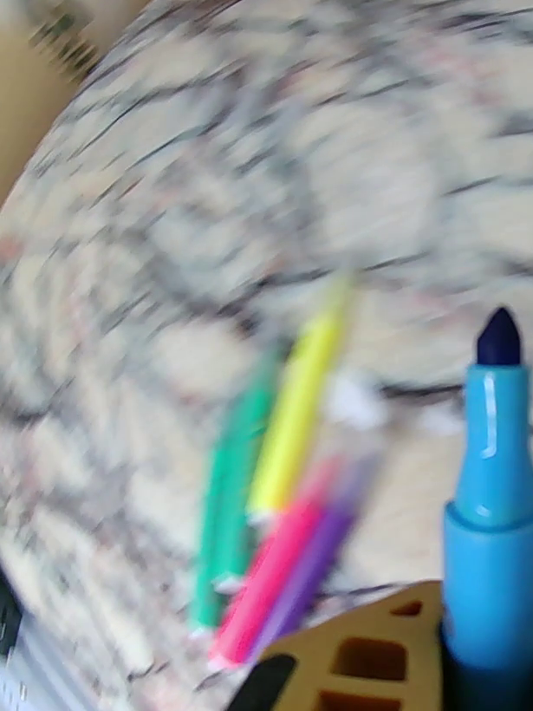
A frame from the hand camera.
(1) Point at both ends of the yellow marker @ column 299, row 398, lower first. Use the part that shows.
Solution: column 262, row 524 and column 343, row 272
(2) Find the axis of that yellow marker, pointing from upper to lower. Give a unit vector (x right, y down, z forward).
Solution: (-0.35, 0.91, -0.21)
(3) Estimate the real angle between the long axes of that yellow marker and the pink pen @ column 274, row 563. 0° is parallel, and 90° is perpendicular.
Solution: 15°
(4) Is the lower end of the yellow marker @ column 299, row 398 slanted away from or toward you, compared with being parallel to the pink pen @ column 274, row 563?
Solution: Toward me
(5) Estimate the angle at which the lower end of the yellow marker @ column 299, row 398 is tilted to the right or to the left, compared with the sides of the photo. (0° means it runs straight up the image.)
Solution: To the left by 18°
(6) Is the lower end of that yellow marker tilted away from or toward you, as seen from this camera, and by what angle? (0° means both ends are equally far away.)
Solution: Toward me by 10°
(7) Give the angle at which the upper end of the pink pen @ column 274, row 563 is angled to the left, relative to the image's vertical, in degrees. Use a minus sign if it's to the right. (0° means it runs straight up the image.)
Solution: -28
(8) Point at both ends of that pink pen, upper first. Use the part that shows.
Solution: column 334, row 454 and column 219, row 668
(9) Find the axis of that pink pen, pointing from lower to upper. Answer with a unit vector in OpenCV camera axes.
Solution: (0.53, -0.85, 0.02)
